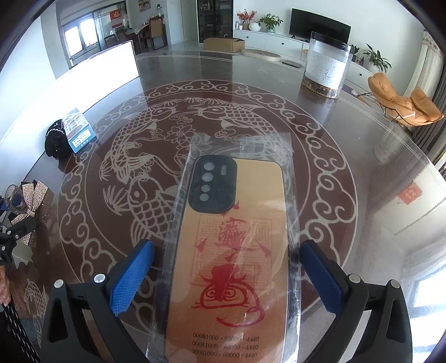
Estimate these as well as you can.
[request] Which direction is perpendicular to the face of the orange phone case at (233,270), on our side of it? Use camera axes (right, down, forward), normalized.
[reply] (0.01, -0.58, -0.82)
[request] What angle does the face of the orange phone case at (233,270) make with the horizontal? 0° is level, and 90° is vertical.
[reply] 2 degrees
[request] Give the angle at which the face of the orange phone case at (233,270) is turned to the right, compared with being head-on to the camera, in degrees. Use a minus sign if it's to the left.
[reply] 4
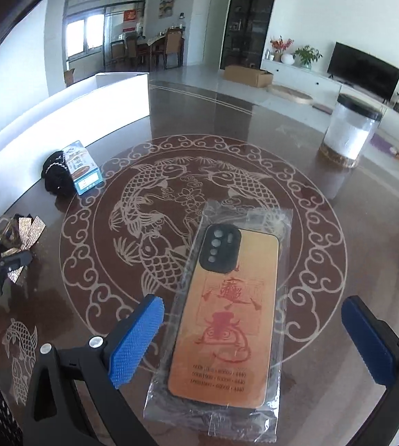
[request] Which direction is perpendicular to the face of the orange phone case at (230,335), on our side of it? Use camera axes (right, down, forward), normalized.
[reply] (-0.06, -0.62, -0.78)
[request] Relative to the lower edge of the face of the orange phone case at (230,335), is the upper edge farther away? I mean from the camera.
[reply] yes
